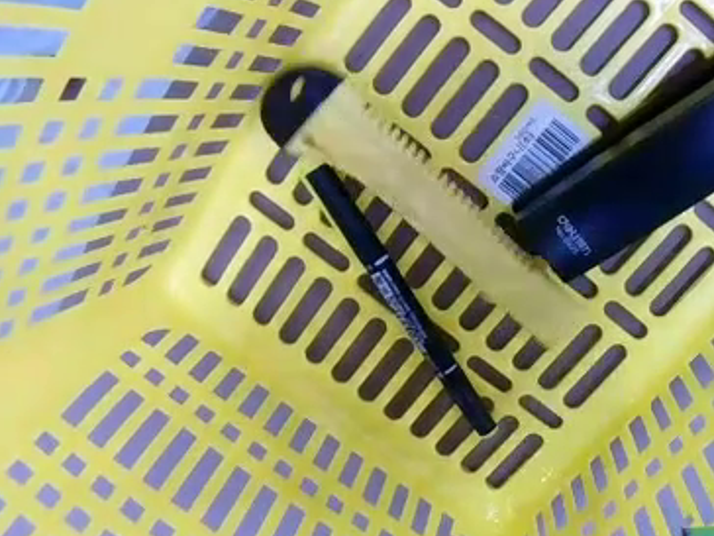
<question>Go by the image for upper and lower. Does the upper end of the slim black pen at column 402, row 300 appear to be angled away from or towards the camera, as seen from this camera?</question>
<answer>towards the camera</answer>
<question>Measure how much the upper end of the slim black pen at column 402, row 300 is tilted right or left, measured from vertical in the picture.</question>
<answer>left by 33°</answer>
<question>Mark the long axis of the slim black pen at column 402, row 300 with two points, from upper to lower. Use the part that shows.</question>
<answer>column 317, row 167 and column 489, row 432</answer>
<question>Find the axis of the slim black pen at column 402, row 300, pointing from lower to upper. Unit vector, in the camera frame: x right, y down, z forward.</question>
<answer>(-0.55, -0.83, -0.12)</answer>
